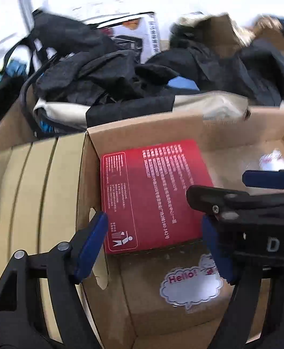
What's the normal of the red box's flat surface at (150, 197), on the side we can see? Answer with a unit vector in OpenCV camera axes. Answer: x=-0.07, y=-0.52, z=-0.85
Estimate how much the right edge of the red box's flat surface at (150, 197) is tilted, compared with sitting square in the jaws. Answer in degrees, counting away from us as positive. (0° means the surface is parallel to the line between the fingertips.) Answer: -1
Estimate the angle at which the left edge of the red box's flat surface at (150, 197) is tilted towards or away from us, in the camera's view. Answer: 2 deg away
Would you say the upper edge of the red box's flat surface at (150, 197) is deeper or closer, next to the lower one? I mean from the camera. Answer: Deeper
